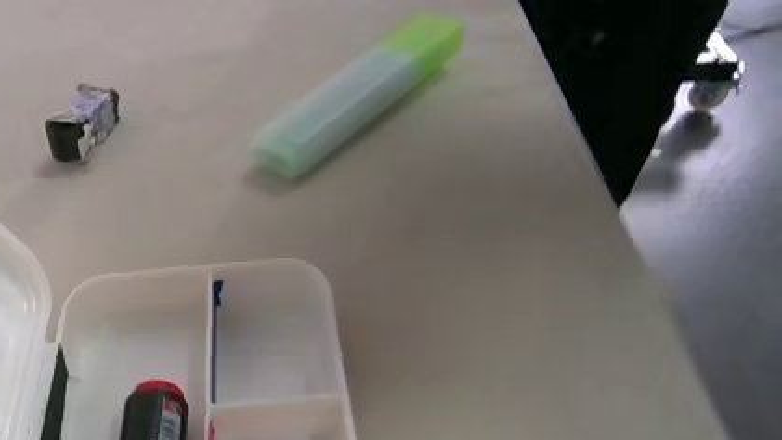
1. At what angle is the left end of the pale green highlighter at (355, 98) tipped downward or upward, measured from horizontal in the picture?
37 degrees down
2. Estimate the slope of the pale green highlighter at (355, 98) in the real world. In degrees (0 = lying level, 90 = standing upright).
6 degrees
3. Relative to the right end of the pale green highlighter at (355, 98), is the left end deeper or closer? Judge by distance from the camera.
Closer
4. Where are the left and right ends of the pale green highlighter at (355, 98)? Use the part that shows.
(261, 169) and (460, 18)
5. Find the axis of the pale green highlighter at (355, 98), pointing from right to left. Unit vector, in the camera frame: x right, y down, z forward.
x=-0.58, y=0.49, z=-0.65
